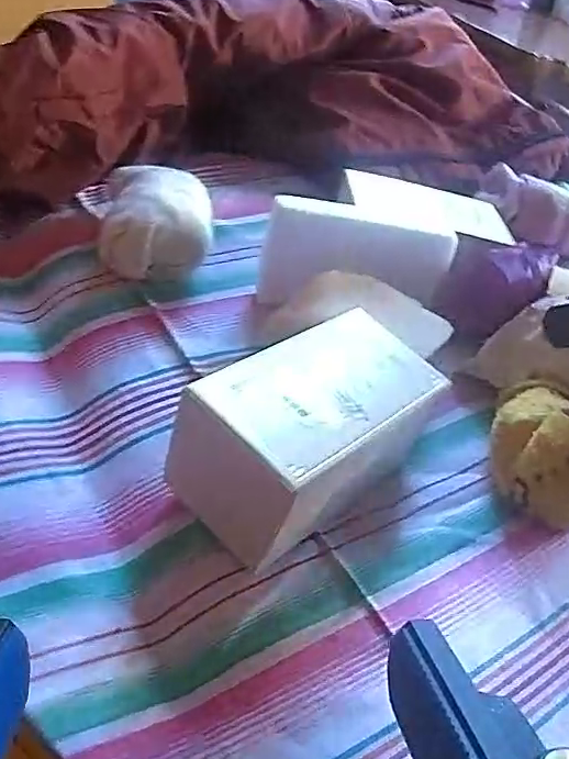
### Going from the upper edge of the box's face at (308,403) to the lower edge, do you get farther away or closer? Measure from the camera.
closer

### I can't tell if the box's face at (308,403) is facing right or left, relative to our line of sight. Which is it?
right

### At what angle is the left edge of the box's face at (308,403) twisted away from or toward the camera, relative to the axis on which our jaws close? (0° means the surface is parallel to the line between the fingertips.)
toward the camera by 12°

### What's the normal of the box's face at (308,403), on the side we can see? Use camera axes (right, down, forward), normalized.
(0.29, -0.71, -0.64)

